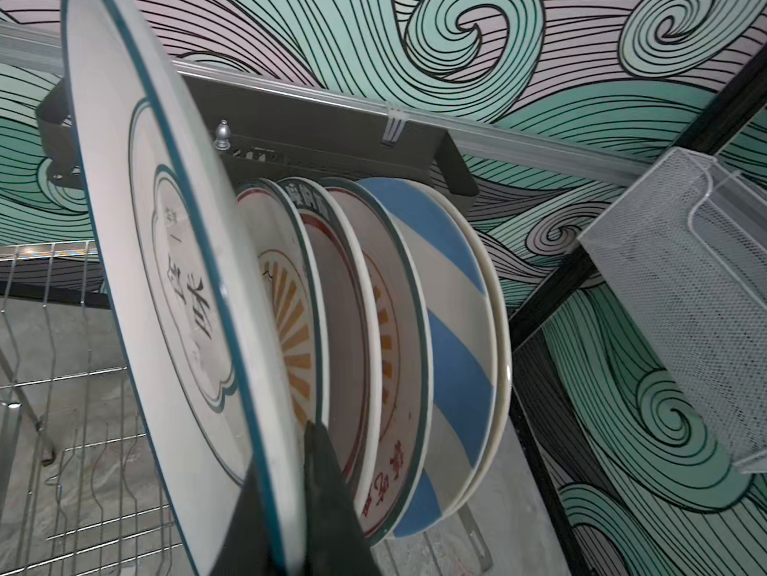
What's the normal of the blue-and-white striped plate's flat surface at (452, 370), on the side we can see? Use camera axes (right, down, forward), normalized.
x=-0.60, y=-0.06, z=-0.80
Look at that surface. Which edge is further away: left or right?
the left edge
